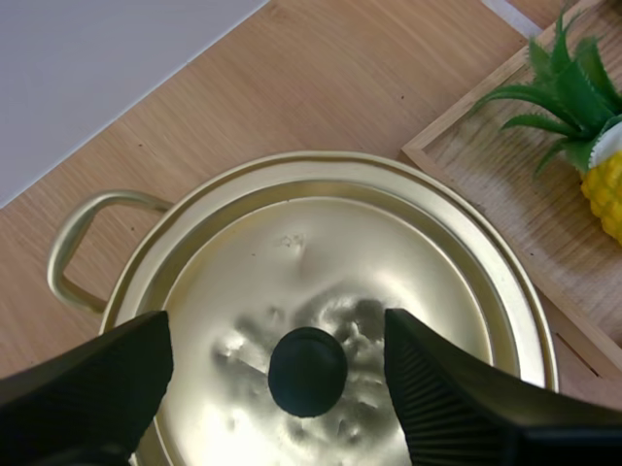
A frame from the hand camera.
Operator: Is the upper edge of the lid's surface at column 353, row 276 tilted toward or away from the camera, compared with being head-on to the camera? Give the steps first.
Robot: Normal (right, down, forward): (-0.10, -0.25, -0.96)
Result: Away
